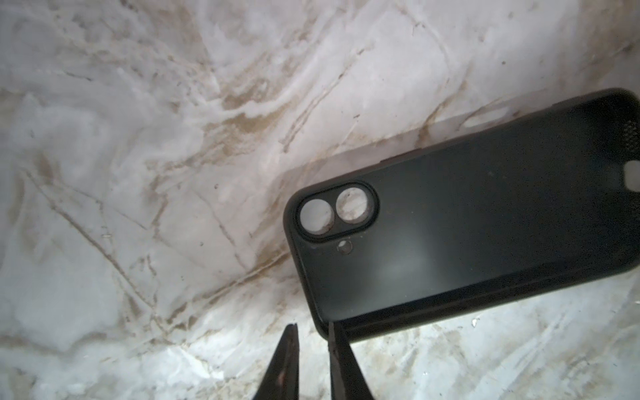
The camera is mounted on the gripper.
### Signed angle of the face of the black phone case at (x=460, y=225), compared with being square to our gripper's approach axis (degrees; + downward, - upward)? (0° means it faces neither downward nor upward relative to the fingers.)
-19

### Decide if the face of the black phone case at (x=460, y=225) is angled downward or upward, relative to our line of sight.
Down.

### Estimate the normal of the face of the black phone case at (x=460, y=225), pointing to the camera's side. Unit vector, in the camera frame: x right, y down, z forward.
[-0.04, 0.09, -0.99]

